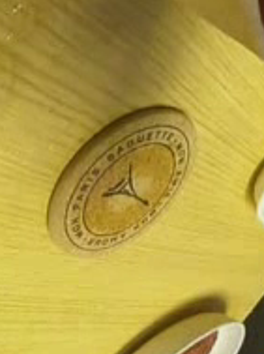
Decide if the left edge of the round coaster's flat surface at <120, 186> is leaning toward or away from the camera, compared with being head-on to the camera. toward the camera
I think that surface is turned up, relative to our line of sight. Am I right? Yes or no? no
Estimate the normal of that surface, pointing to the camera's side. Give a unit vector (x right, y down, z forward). x=0.66, y=0.51, z=-0.56
